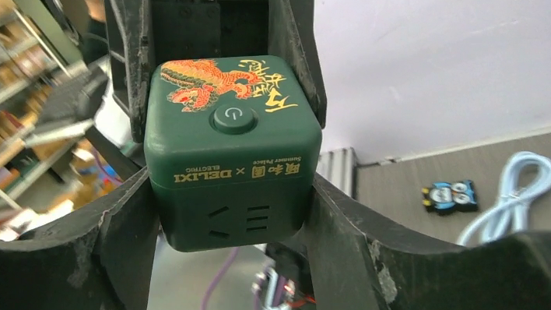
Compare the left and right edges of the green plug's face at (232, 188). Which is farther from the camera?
right
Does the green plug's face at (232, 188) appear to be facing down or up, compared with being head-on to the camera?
down
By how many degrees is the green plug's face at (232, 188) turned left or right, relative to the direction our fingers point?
right by 8°
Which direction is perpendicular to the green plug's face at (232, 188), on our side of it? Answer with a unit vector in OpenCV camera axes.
[0.22, 0.65, -0.72]
